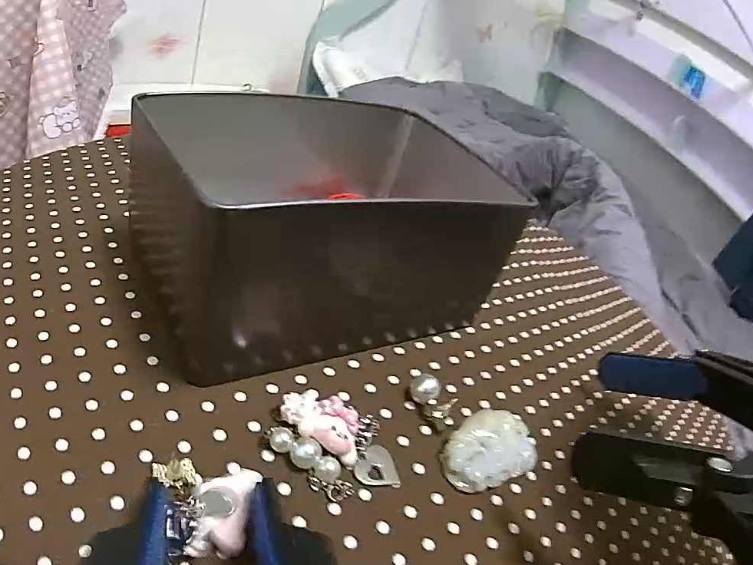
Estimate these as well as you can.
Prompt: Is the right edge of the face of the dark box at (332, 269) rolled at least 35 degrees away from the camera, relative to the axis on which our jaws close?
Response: no

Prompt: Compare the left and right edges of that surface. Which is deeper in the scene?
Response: right

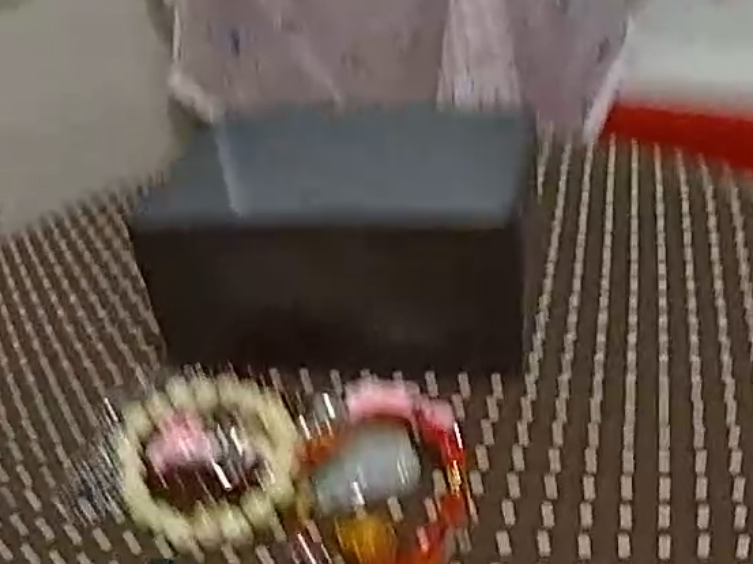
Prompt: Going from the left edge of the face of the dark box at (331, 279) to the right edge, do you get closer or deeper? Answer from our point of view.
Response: closer

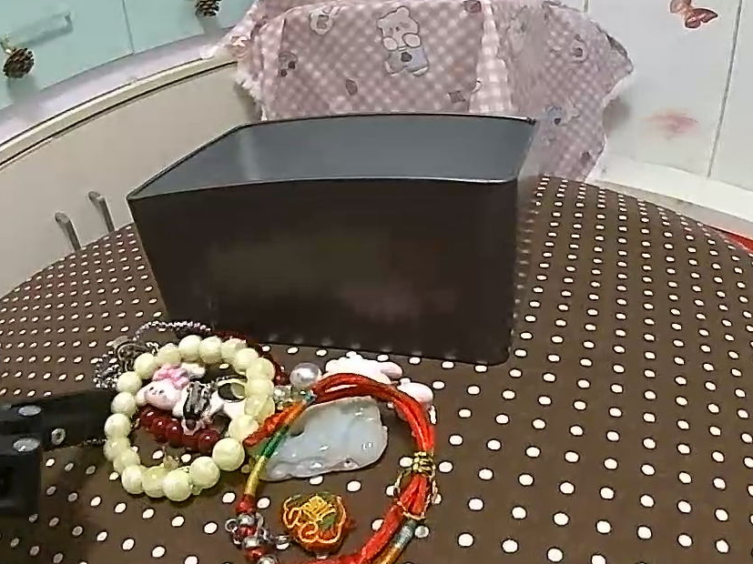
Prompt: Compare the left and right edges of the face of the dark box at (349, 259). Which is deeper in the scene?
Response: left

